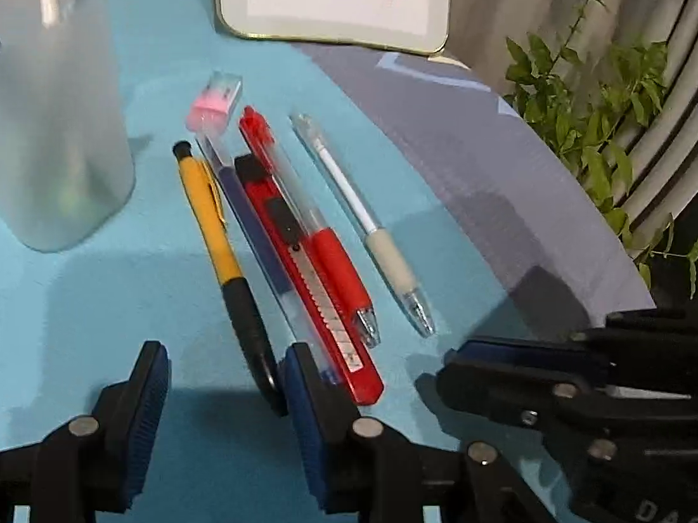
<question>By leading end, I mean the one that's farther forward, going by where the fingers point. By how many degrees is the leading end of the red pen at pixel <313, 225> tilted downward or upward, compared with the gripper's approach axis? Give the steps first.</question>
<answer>Ends: upper <241, 109>; lower <379, 344>
Axis, lower to upper (right, down, forward): (-0.47, -0.79, 0.39)
Fingers: (-0.29, -0.28, 0.91)
Result: 41 degrees upward</answer>
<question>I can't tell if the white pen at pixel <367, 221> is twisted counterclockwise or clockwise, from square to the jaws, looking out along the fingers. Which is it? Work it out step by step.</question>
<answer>Ends: upper <294, 113>; lower <431, 335>
Axis, lower to upper (right, down, forward): (-0.45, -0.81, 0.37)
Fingers: (-0.29, -0.28, 0.91)
Result: counterclockwise</answer>
